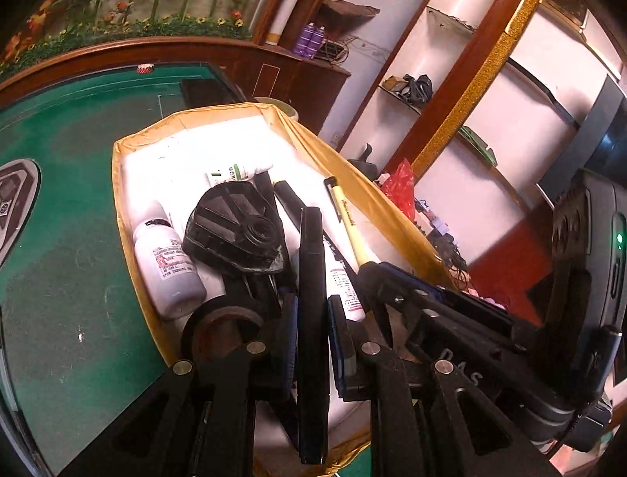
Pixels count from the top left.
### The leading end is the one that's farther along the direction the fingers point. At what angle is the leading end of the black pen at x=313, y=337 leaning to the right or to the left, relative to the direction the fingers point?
0°.

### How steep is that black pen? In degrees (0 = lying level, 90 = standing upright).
0°.

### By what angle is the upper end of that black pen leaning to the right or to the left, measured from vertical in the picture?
0°.

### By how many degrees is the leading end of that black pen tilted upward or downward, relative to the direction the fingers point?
Up by 36°.

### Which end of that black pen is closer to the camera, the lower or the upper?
Lower.

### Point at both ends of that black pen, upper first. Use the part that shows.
x=312, y=206 and x=314, y=463

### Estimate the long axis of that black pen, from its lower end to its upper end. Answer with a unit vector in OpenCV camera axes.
(-0.01, -0.79, 0.62)

